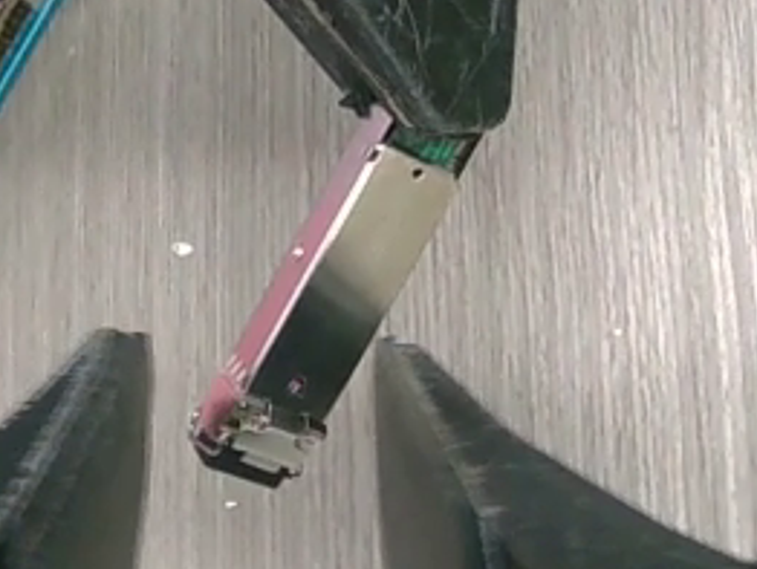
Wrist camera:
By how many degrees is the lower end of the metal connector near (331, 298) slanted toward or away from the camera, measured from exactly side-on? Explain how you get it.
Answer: Ends: lower (229, 477); upper (431, 121)
Axis, upper to lower (right, down, forward): (-0.49, 0.87, 0.09)
Result: 7° away.
